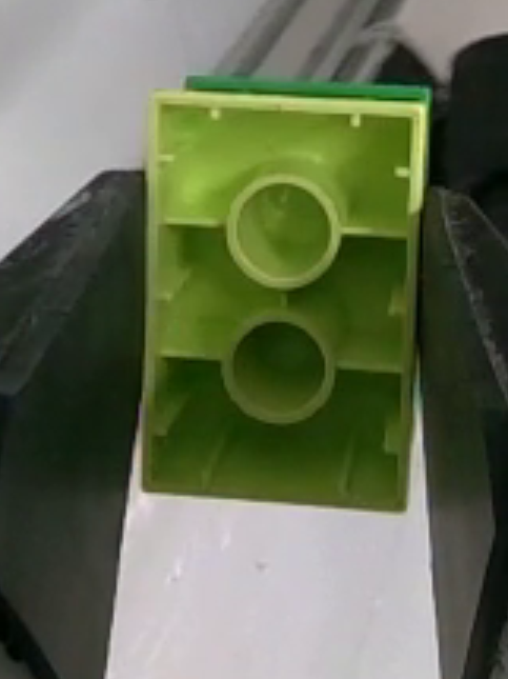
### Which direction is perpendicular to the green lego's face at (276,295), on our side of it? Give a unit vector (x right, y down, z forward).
[-0.12, 0.22, -0.97]

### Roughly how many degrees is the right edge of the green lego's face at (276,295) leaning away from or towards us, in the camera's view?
6° towards

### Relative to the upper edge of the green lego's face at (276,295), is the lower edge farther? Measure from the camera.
Yes

